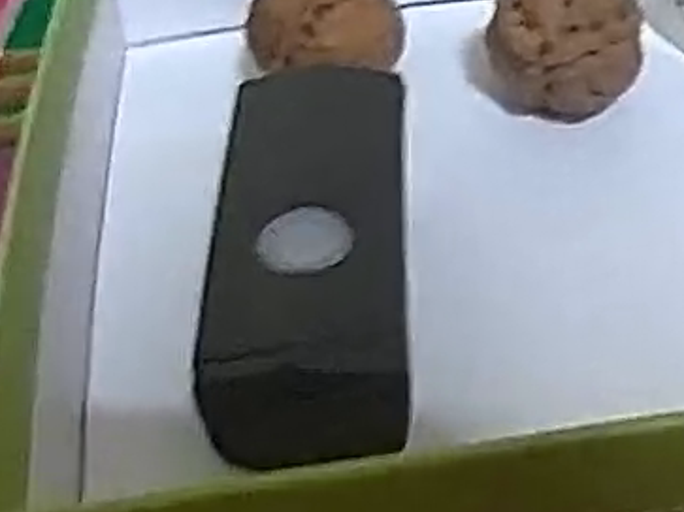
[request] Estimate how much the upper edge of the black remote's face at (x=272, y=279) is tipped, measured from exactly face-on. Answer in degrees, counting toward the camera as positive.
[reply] -47
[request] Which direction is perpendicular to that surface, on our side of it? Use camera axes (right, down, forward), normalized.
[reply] (-0.04, -0.74, -0.67)
